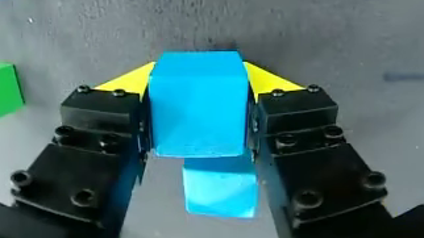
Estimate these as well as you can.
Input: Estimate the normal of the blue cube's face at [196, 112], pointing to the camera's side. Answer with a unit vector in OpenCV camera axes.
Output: x=-0.01, y=0.43, z=-0.90
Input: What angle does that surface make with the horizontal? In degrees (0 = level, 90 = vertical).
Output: 13 deg
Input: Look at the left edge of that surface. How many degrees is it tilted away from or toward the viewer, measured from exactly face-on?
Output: 4 deg away from the viewer
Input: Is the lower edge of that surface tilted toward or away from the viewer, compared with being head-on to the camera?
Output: away from the viewer
